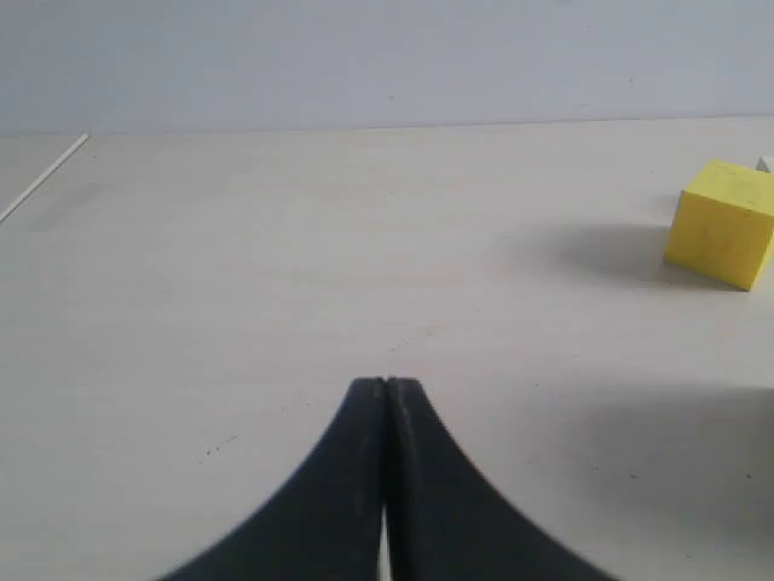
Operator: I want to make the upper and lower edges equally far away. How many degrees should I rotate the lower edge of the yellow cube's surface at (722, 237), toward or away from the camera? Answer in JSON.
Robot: {"turn": "toward", "degrees": 27}
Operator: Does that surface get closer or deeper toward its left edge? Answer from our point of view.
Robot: Deeper
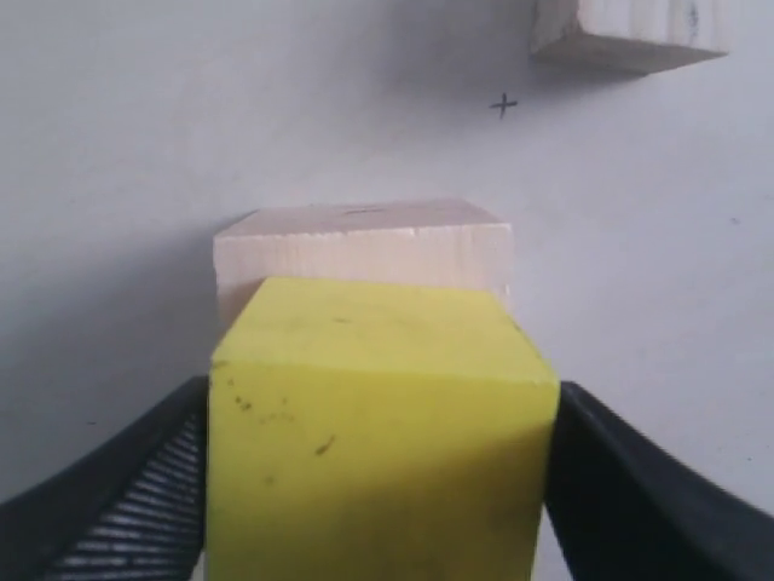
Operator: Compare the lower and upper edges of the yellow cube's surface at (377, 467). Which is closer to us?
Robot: Upper
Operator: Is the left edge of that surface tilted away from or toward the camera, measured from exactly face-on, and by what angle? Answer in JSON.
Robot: {"direction": "toward", "degrees": 2}
